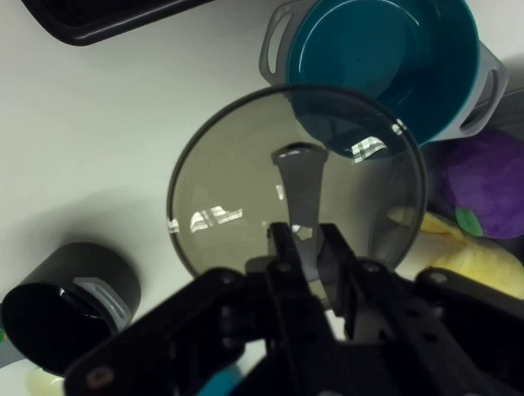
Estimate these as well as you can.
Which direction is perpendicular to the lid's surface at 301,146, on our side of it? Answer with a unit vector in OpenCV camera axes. x=0.04, y=0.24, z=-0.97
